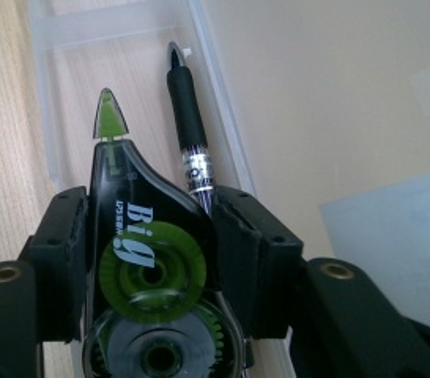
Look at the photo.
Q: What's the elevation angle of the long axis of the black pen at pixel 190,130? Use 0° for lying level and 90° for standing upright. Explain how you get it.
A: Ends: upper 172,42; lower 207,213
Axis, lower to upper (right, down, forward): (-0.20, -0.96, 0.20)
Up: (0.23, -0.25, -0.94)
Result: 0°
